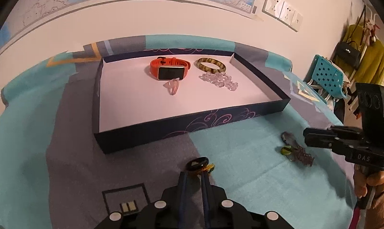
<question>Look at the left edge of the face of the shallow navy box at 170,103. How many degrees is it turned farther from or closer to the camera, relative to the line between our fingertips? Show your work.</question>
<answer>Normal (right, down, forward): x=0.19, y=-0.70, z=-0.68
Line between the fingertips: x=1.00, y=0.01, z=0.00
Result: 10° closer</answer>
